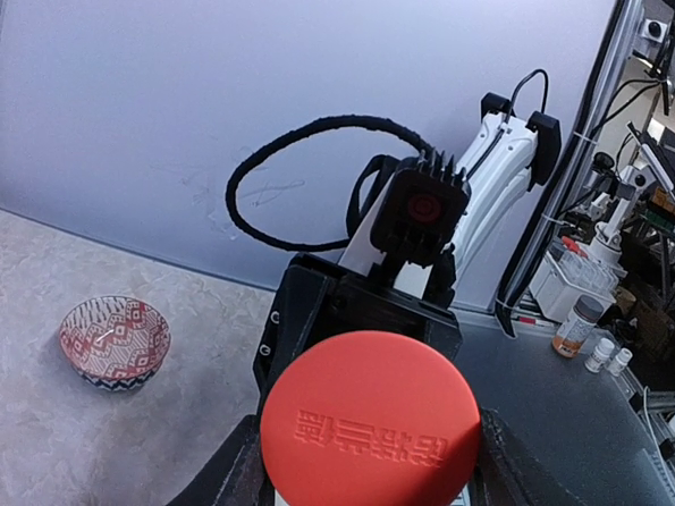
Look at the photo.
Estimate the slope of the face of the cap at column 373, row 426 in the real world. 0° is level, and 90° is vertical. 51 degrees
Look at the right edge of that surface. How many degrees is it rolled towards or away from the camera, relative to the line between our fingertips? 1 degree away from the camera
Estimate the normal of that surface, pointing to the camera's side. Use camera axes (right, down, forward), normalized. (-0.06, -0.23, -0.97)
